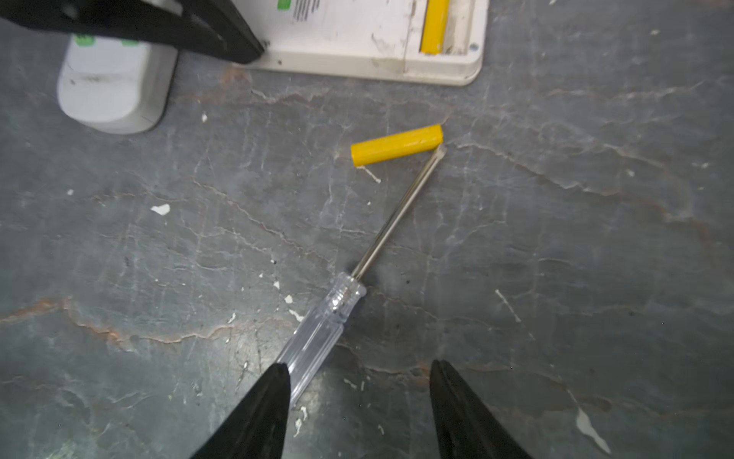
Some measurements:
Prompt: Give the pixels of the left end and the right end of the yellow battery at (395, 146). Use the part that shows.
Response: (352, 156) and (442, 134)

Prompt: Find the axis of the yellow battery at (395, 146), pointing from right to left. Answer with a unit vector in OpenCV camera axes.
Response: x=-0.98, y=0.20, z=0.08

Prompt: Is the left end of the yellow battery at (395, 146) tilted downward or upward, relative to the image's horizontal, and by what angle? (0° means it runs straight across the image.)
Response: 14° down

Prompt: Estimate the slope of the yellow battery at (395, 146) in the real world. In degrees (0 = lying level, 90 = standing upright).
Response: 0°

